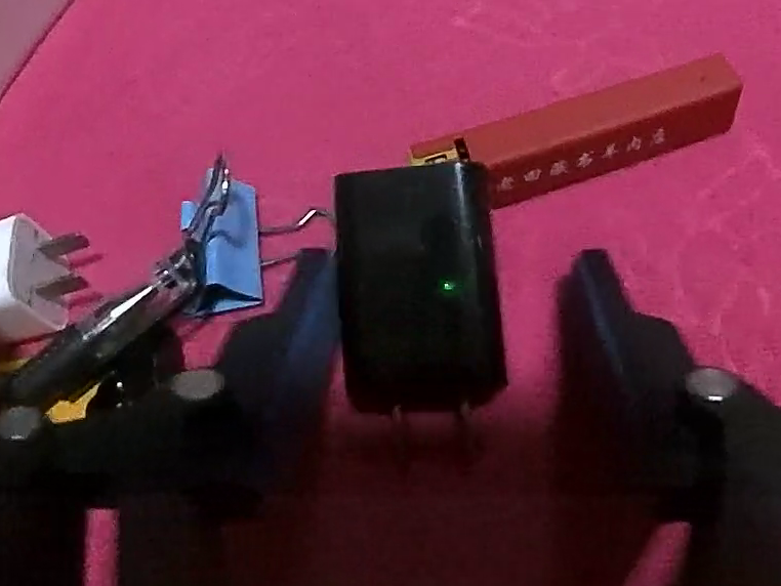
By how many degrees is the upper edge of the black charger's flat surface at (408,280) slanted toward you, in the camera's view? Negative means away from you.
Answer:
-5
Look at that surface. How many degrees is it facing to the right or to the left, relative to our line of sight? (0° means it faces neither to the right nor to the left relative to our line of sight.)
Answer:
left by 10°
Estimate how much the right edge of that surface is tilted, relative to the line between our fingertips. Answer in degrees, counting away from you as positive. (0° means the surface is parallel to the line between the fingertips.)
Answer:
-6
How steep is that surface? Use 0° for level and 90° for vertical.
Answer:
20°
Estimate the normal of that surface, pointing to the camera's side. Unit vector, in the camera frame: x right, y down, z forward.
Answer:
(-0.20, -0.06, -0.98)
